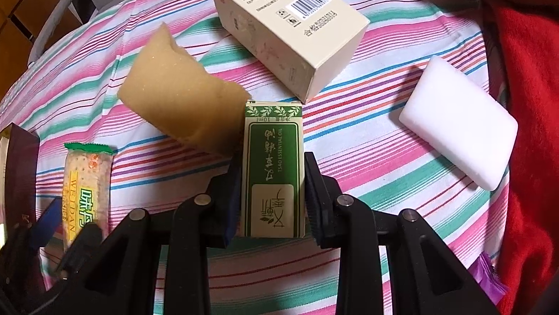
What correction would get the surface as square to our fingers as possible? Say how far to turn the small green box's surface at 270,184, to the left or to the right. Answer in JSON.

{"turn": "right", "degrees": 5}

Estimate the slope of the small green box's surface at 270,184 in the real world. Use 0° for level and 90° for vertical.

4°

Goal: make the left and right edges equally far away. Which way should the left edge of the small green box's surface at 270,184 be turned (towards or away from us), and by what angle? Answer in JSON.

{"turn": "towards", "degrees": 4}

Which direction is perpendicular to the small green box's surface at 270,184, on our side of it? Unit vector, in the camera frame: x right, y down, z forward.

(-0.03, -0.14, -0.99)

